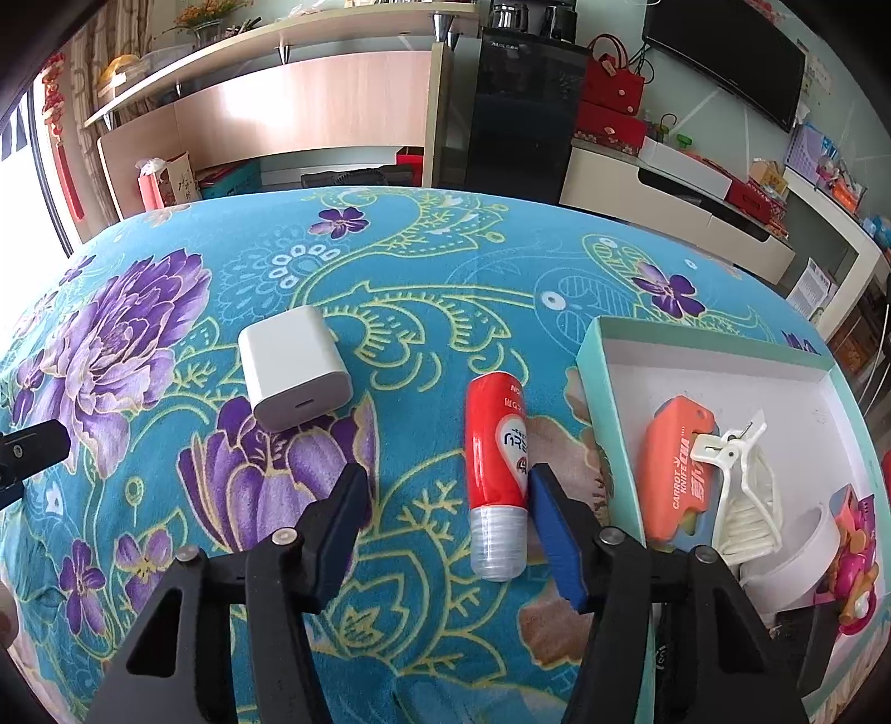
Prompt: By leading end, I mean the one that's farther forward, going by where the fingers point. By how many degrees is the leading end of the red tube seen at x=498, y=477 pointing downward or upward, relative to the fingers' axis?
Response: up by 50 degrees

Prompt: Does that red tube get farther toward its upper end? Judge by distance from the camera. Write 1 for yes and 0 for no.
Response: 1

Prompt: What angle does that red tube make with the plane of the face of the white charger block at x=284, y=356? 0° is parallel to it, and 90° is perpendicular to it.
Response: 9 degrees

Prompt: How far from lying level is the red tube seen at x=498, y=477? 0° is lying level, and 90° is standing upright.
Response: 10 degrees

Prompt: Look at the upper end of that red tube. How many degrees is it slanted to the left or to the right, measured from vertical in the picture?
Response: left by 1 degree

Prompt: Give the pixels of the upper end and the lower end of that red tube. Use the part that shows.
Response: x=495, y=371 and x=498, y=582

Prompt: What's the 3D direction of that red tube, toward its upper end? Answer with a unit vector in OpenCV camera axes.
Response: x=0.02, y=-0.88, z=0.48

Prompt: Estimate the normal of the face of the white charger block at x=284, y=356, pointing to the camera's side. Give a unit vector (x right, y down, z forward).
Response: x=0.09, y=-0.61, z=-0.79

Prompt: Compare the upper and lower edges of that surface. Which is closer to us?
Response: lower

